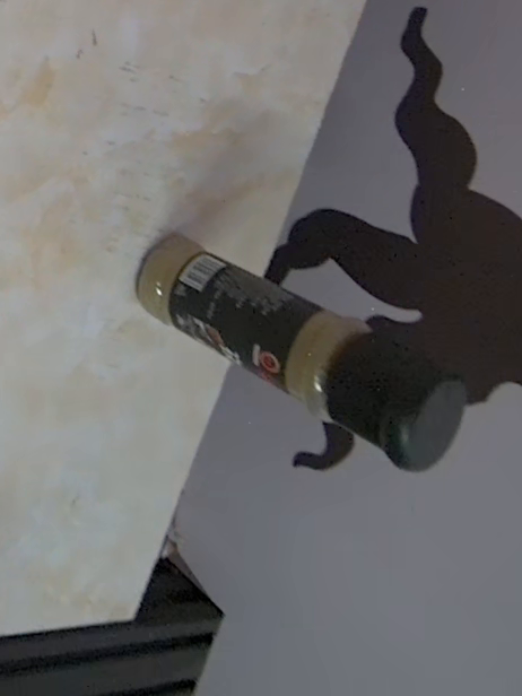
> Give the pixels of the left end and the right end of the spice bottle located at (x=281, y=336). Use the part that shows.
(x=143, y=260) and (x=456, y=432)
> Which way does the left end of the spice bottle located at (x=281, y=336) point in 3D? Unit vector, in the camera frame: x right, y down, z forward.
[-0.80, -0.42, 0.43]
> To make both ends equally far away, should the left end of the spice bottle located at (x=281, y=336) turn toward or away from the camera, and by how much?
turn it toward the camera by 25 degrees
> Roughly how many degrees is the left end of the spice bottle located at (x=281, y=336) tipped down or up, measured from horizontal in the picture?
up by 29 degrees
